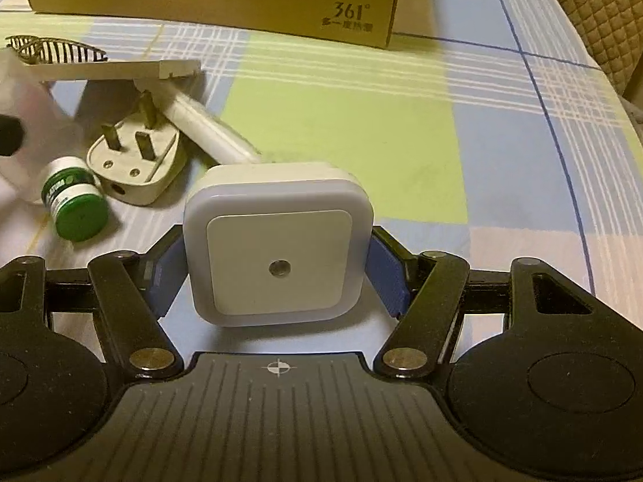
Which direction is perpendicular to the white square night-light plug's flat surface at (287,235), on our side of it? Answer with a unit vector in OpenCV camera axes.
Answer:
x=0.20, y=0.56, z=-0.80
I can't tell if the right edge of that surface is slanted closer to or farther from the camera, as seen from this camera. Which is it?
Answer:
farther
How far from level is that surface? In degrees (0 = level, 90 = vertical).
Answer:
63 degrees
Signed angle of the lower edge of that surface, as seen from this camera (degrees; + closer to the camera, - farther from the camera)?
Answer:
-34
